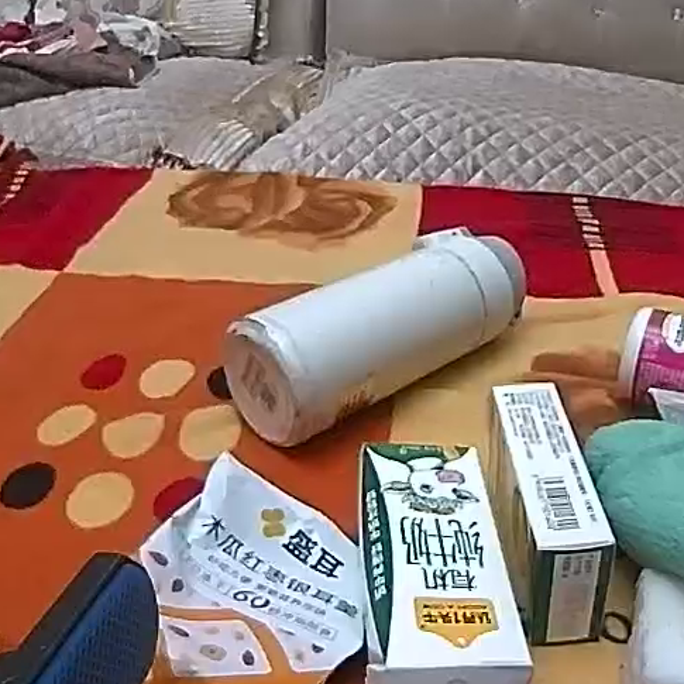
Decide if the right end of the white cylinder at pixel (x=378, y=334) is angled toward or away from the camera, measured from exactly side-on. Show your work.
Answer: Ends: right (x=521, y=262); left (x=236, y=406)
Axis, left to right (right, down, forward): x=0.75, y=-0.37, z=0.55
Result: away
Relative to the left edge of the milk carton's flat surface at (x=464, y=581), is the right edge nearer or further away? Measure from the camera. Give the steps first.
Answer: Normal (right, down, forward): x=0.09, y=-0.87, z=-0.49
Result: further away
